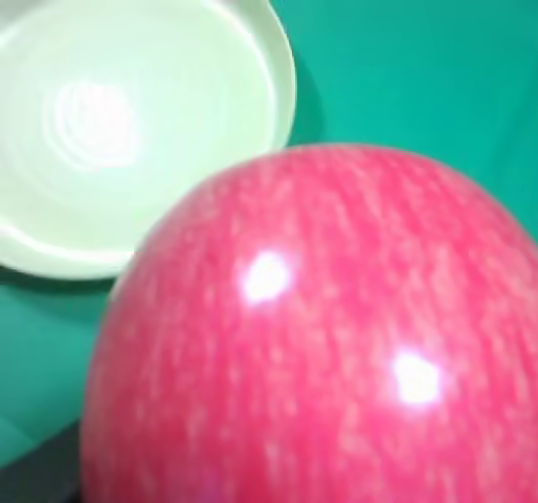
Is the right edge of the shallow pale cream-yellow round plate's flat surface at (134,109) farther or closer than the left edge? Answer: Closer.
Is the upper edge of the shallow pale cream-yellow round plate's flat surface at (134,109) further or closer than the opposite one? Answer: Further.
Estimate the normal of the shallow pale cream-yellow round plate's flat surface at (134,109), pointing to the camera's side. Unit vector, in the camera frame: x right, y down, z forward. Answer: (-0.08, -0.30, -0.95)
